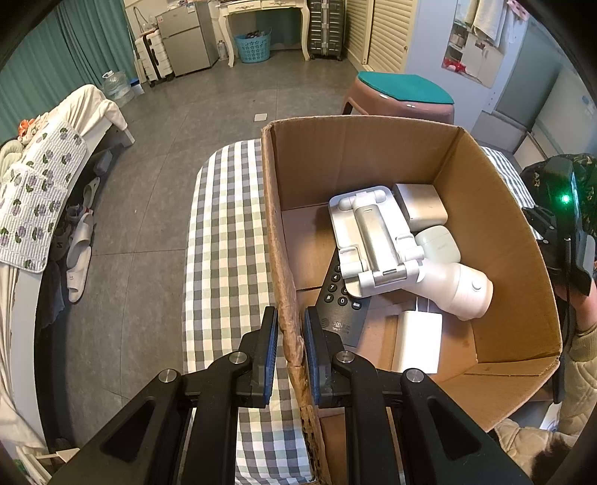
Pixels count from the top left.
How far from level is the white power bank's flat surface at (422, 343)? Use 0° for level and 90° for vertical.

4 degrees

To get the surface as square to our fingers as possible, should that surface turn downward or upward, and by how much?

turn it down by 42 degrees

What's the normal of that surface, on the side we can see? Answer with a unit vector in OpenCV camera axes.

x=-0.04, y=-0.49, z=-0.87

